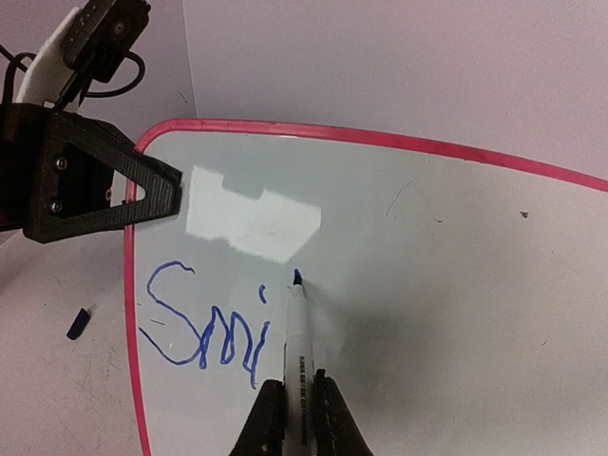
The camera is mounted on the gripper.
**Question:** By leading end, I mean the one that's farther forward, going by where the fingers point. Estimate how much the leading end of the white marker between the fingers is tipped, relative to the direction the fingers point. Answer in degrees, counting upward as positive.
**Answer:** -4

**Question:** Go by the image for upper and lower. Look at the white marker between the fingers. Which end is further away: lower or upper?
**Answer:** Upper

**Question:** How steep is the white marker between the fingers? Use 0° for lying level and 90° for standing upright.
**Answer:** 19 degrees

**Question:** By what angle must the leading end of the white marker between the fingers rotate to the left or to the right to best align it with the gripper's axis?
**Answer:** Turn it right by 1 degree

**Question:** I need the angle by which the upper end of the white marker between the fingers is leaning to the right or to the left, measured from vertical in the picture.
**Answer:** Left by 1 degree

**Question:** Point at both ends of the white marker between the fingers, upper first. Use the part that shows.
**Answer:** (296, 270) and (301, 455)

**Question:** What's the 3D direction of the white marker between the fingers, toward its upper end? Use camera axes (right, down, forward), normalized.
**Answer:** (-0.03, -0.37, 0.93)

